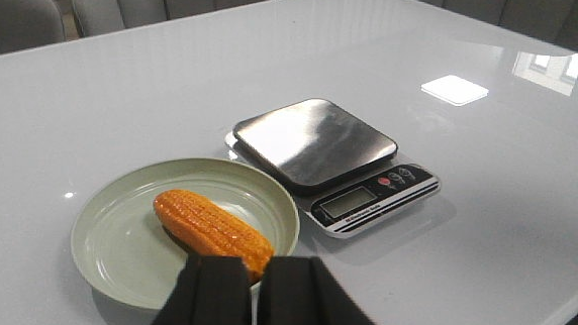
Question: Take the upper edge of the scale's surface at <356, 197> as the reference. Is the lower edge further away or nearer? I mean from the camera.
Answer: Nearer.

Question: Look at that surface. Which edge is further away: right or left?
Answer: Right.

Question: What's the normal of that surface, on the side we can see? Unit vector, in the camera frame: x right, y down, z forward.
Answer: (0.10, -0.76, -0.64)

